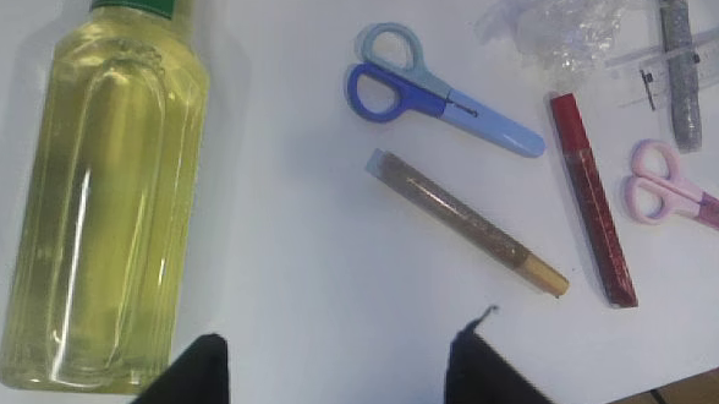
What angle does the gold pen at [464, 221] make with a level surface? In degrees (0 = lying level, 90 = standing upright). 1 deg
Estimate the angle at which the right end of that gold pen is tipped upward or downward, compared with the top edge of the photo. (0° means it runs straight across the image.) 35 deg down
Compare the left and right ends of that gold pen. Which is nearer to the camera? left
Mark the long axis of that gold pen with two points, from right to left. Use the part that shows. [565, 291] and [371, 157]
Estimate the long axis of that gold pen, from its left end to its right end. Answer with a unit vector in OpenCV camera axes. x=0.80, y=0.54, z=0.25
